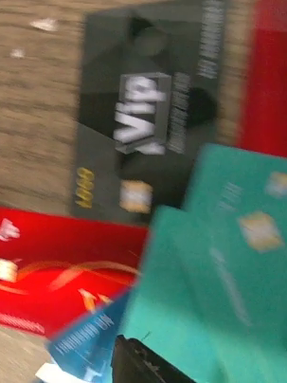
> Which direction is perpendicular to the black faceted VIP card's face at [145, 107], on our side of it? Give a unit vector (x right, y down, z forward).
[-0.06, -0.07, -1.00]
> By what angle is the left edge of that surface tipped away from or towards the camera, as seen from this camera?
4 deg away from the camera
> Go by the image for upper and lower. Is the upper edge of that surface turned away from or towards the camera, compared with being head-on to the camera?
Away from the camera
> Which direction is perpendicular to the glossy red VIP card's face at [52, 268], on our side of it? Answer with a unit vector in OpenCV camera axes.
[-0.06, -0.07, -1.00]
